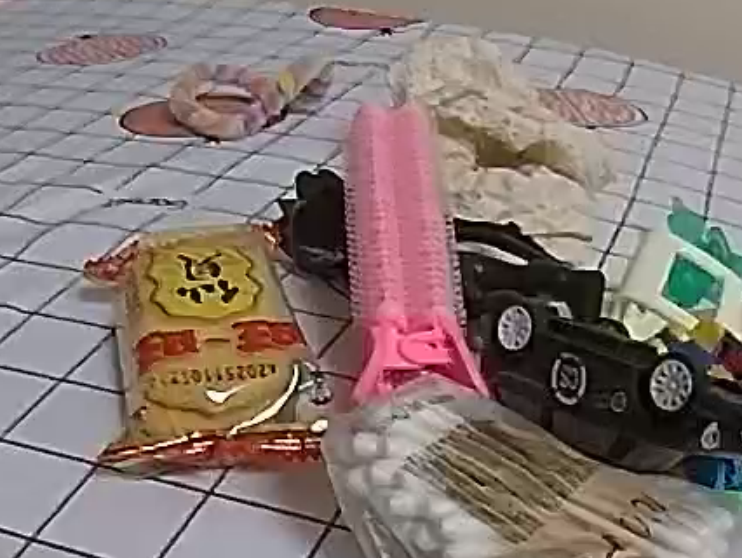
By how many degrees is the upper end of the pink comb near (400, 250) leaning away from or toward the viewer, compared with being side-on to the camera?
Away from the viewer by 46°.
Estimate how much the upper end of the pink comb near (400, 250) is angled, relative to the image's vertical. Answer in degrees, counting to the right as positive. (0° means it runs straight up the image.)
-8
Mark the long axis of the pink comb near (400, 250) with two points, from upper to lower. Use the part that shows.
(377, 102) and (421, 400)
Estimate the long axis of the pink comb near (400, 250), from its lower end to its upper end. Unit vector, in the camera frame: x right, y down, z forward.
(-0.08, -0.72, 0.69)
